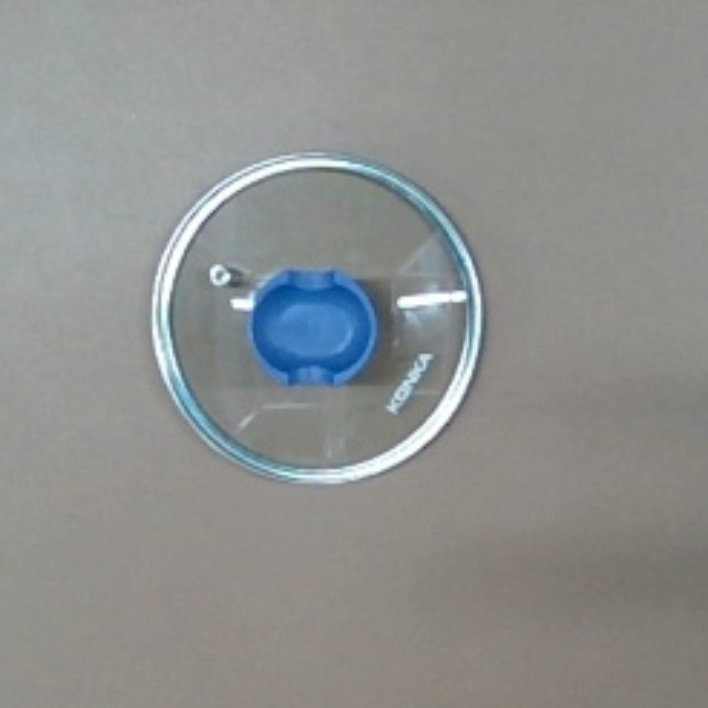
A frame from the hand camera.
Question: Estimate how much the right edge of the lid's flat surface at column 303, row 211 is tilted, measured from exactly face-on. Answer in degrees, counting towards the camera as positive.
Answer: 5

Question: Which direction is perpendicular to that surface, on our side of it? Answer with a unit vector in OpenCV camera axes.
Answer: [-0.04, 0.07, -1.00]

